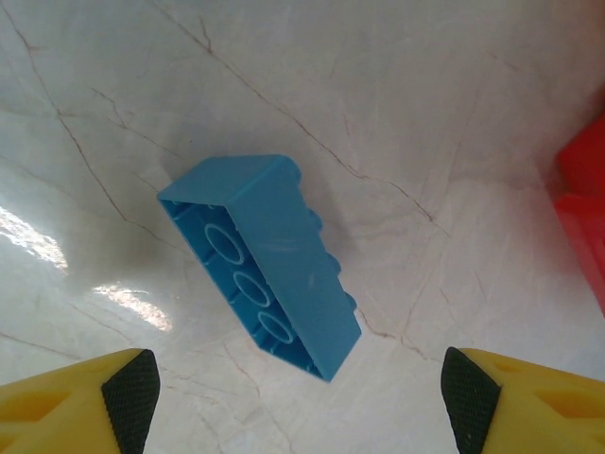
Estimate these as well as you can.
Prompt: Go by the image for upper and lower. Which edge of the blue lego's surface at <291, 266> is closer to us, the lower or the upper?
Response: Upper

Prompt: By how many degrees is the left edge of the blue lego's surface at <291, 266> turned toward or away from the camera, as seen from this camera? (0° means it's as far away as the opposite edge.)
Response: Toward by 44°

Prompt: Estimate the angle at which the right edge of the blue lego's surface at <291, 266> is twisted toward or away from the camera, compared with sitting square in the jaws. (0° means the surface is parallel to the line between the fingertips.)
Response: Away by 44°

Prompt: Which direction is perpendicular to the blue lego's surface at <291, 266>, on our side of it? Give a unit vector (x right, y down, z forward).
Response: (0.70, 0.11, -0.70)

